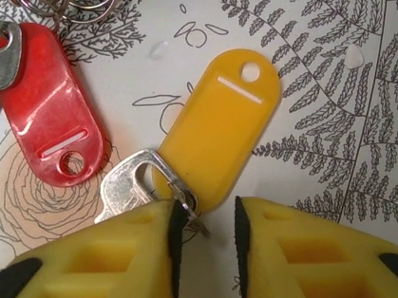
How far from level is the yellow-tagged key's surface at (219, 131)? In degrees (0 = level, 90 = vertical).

1 deg

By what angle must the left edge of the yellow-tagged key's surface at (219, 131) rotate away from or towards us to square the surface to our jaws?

Turn it away from us by 2 deg

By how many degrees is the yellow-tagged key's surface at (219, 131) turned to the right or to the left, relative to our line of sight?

To the right by 4 deg

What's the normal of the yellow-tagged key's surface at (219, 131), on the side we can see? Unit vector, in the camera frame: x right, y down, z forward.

[0.01, 0.03, -1.00]

